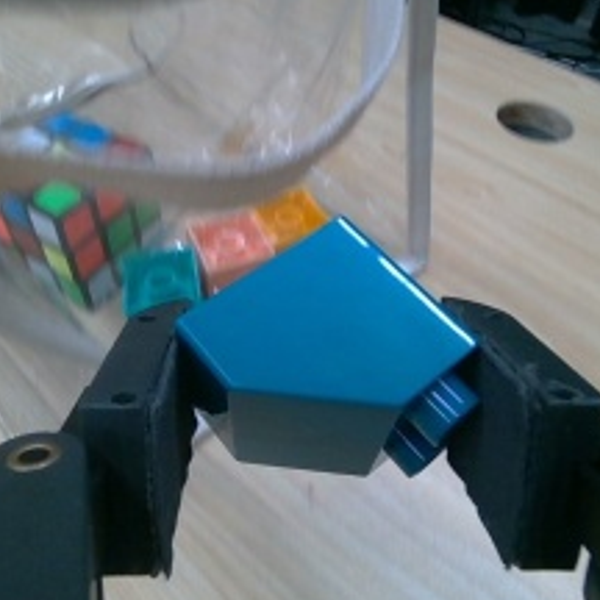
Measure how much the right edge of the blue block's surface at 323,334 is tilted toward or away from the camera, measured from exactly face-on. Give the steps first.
Normal (right, down, forward): [0.03, -0.55, -0.84]
Result: Away from the camera by 4 deg.
